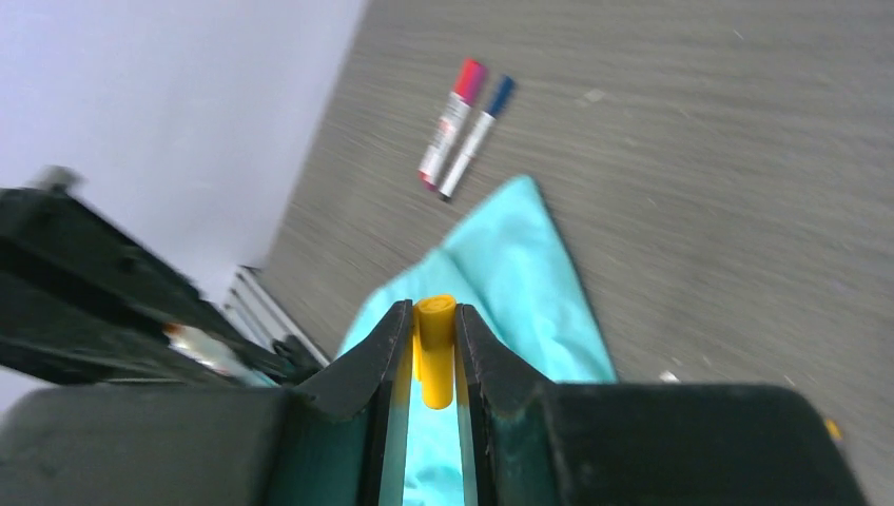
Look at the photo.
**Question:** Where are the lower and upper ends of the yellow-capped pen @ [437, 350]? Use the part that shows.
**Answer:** [436, 408] and [437, 295]

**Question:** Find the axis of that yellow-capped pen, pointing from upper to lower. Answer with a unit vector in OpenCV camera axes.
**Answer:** x=-0.02, y=0.88, z=0.48

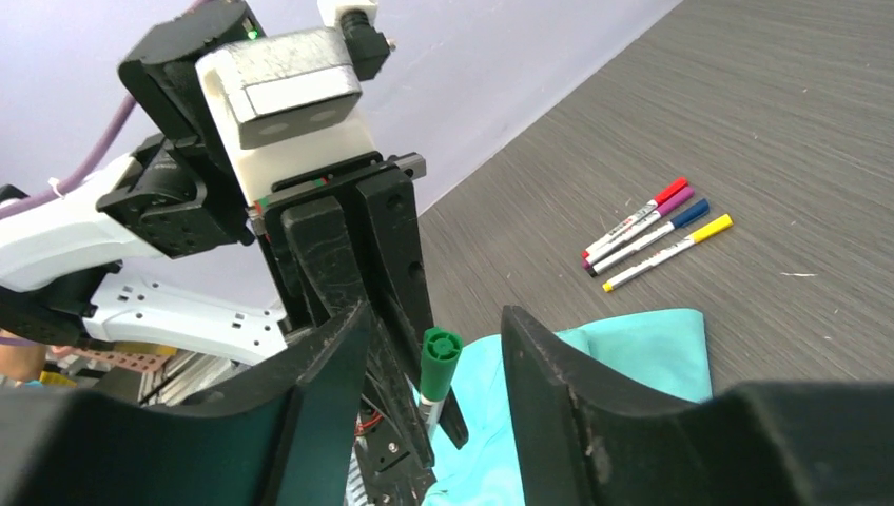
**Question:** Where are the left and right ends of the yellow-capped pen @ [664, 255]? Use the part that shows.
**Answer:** [603, 288] and [731, 218]

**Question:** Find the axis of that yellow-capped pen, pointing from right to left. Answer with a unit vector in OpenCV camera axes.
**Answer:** x=-0.82, y=0.52, z=0.25

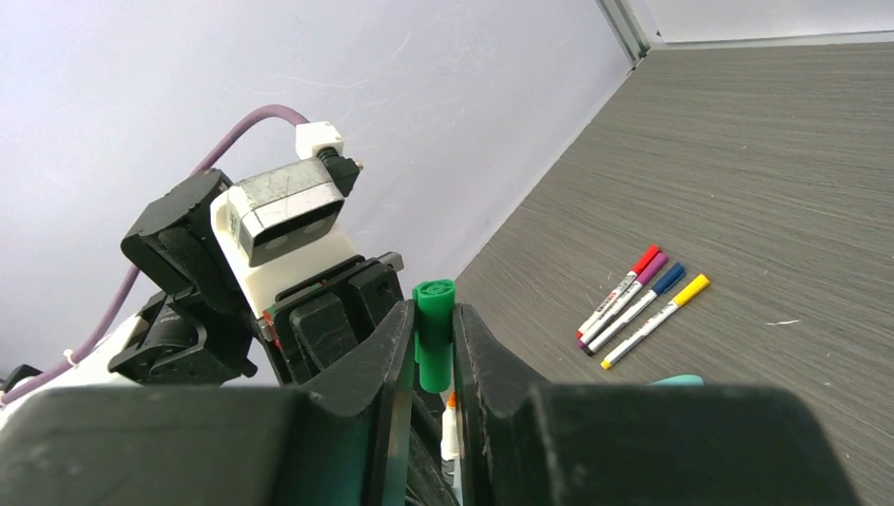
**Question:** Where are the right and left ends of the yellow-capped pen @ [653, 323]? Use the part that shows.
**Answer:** [706, 277] and [602, 367]

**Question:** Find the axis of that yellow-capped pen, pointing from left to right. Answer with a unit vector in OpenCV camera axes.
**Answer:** x=0.70, y=-0.69, z=-0.16

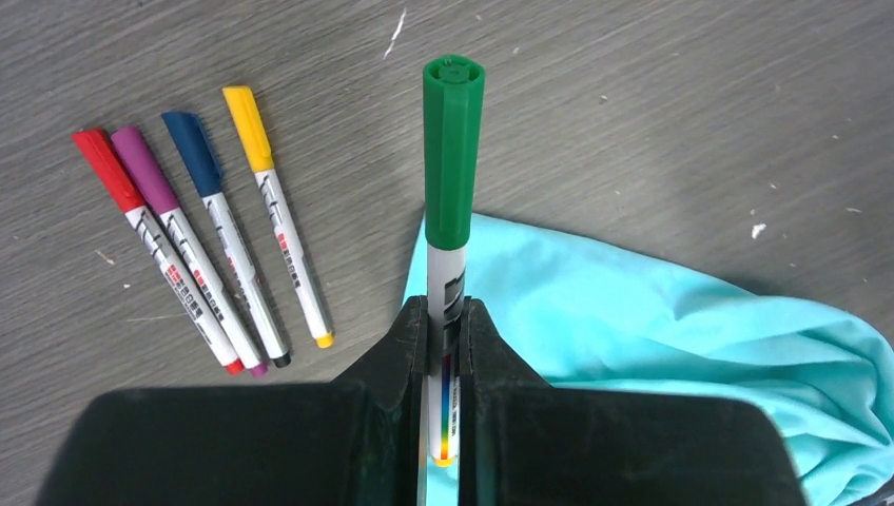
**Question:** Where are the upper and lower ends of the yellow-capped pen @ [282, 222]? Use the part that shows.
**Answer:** [234, 85] and [326, 347]

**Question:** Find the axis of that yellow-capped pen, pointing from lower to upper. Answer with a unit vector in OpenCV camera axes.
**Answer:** x=-0.22, y=-0.93, z=-0.31

